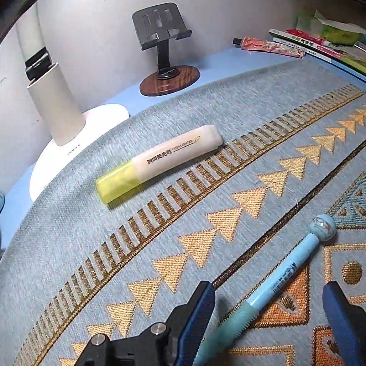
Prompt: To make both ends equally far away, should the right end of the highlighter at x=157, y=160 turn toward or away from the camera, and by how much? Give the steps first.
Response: Ends: right x=220, y=132; left x=98, y=194
Axis, left to right (right, down, forward): x=0.90, y=-0.44, z=0.07
Result: turn it 1 deg toward the camera

